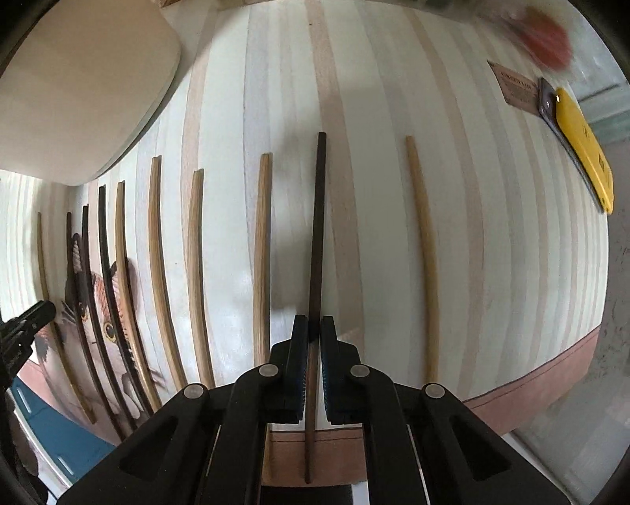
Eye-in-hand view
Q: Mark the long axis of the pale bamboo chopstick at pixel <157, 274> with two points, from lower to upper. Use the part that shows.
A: <183, 390> and <157, 155>
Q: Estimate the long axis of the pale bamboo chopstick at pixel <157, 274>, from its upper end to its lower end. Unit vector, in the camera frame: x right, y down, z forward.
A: (0.06, 1.00, 0.04)
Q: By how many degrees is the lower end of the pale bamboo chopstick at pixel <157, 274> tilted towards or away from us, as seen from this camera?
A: Away from us by 5 deg.
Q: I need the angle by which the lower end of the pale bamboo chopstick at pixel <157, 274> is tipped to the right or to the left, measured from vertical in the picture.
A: To the right by 6 deg.
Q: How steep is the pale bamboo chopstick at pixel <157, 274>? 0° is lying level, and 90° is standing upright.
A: 0 deg.
